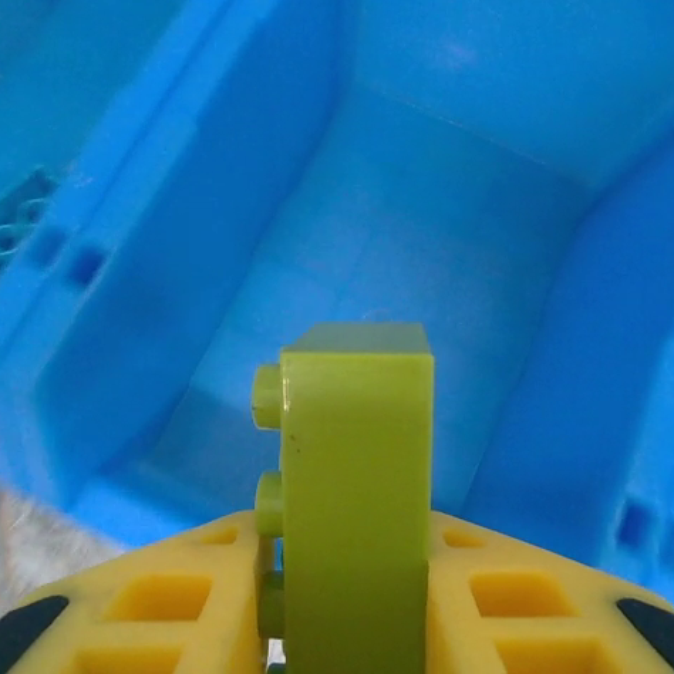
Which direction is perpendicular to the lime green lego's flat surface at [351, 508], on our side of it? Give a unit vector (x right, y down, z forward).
x=0.01, y=0.13, z=-0.99
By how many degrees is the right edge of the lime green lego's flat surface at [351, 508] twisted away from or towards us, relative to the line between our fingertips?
Away from us by 1°
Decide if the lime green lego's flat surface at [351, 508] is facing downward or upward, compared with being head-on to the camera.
Downward
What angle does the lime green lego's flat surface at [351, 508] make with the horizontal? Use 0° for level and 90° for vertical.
19°
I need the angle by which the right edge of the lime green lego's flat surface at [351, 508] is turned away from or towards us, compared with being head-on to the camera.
Away from us by 2°
